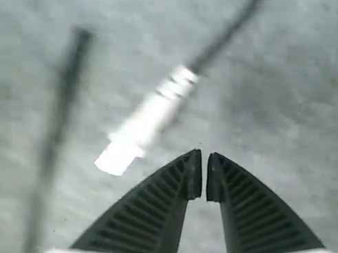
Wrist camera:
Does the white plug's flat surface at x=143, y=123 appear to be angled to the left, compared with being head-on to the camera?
yes
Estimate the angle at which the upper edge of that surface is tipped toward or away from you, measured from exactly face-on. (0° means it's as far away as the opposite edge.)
toward by 22°
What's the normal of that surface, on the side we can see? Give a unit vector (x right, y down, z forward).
(-0.13, 0.37, -0.92)
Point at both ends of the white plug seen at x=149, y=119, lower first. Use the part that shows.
x=103, y=171 and x=191, y=71
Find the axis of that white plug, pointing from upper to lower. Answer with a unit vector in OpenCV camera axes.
(-0.62, 0.70, 0.36)
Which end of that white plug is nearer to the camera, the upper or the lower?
upper
